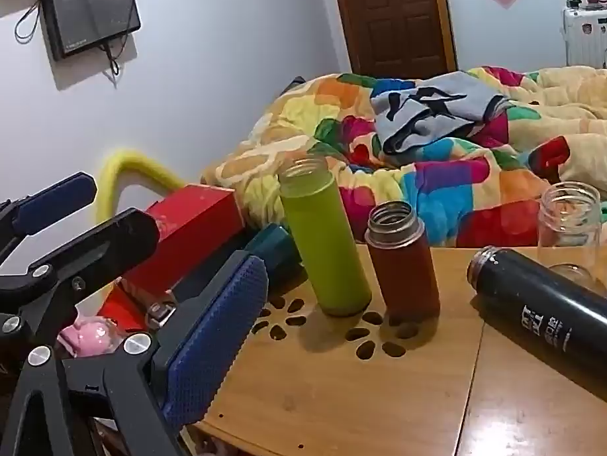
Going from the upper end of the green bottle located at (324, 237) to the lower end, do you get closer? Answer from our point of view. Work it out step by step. Ends: lower (351, 315); upper (299, 157)
Axis, upper to lower (right, down, forward): (0.28, 0.85, 0.45)
Result: Nope
